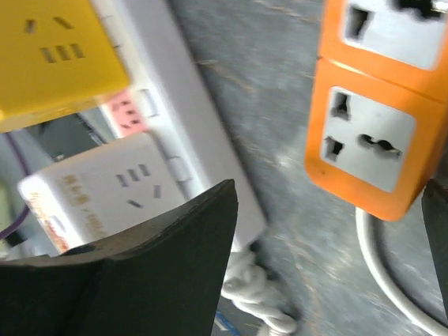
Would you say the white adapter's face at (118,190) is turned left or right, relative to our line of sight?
right
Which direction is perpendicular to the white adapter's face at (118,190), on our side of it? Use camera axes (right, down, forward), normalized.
(0.54, -0.14, -0.83)
